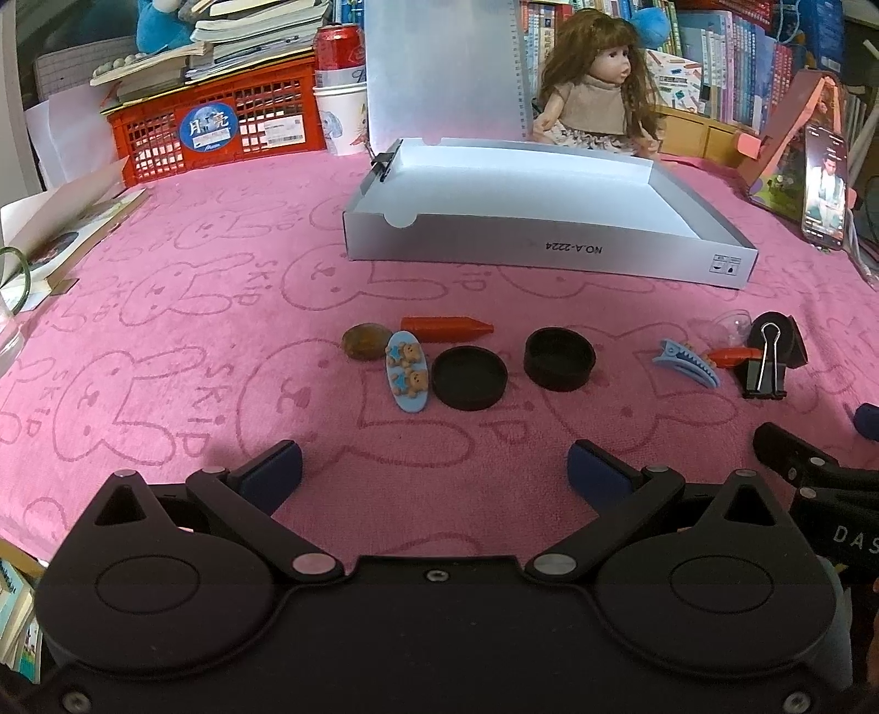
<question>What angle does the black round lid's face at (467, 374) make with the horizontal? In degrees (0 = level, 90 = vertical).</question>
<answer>8°.</answer>
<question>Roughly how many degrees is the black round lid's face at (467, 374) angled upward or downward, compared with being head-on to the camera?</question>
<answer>Up by 37°.</answer>
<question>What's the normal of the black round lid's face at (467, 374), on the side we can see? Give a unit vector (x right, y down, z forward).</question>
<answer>(0.03, -0.63, -0.77)</answer>
